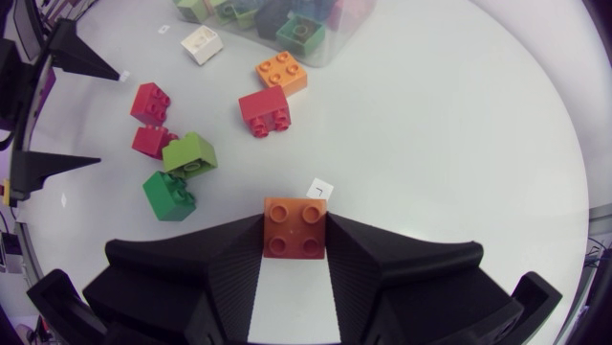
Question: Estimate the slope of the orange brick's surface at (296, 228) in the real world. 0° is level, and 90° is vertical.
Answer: 7 degrees.

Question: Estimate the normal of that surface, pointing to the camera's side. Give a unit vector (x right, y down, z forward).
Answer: x=0.02, y=-0.09, z=-1.00

